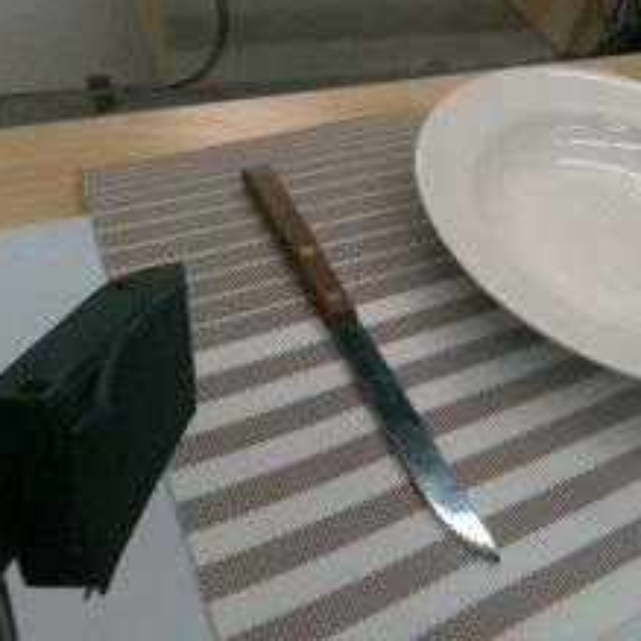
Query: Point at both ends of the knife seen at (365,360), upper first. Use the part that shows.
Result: (253,165) and (485,566)
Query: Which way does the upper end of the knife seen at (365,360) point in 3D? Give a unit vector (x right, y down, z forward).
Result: [-0.43, -0.77, 0.47]
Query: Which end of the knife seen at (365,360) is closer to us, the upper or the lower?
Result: Lower
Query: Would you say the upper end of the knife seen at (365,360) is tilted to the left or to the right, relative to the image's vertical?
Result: Left
